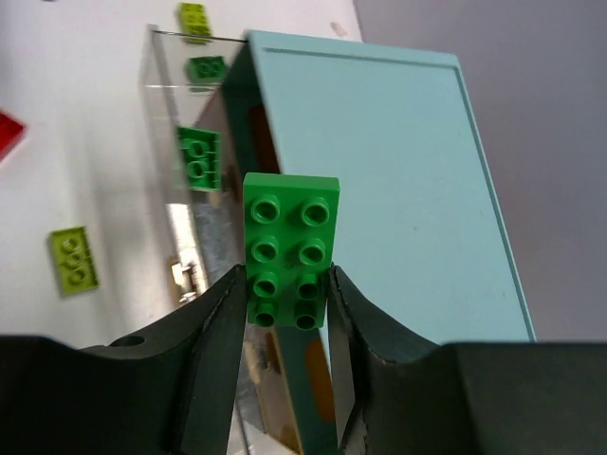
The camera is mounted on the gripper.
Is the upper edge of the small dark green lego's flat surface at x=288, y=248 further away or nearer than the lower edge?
Nearer
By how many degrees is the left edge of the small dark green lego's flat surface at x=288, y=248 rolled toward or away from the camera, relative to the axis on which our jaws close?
1° toward
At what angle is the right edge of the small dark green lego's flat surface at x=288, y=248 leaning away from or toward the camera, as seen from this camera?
2° toward
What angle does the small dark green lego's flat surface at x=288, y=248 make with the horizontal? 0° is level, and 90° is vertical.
48°
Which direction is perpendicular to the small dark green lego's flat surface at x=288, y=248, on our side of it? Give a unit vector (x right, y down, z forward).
x=0.01, y=0.48, z=-0.88
